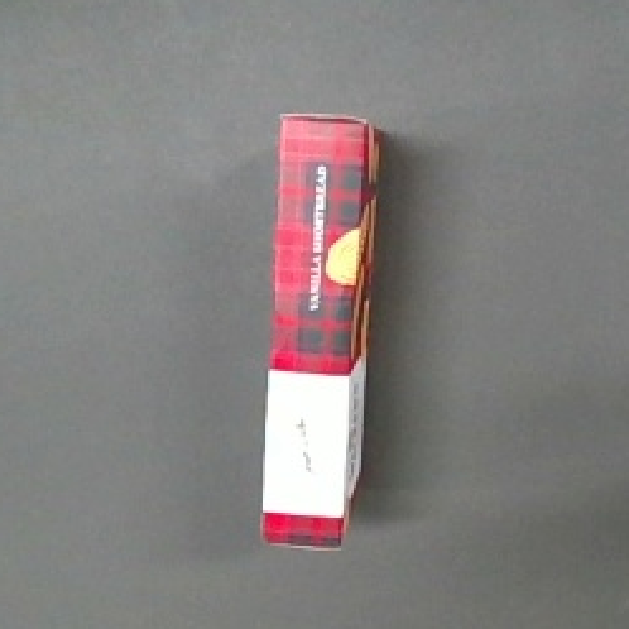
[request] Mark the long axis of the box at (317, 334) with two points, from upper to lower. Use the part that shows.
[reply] (326, 117) and (308, 545)
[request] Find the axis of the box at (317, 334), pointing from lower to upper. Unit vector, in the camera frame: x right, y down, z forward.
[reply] [0.04, -0.99, -0.16]
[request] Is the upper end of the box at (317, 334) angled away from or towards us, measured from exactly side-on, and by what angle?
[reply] Towards by 11 degrees
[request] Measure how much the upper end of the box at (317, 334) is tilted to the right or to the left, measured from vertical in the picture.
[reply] Right by 2 degrees
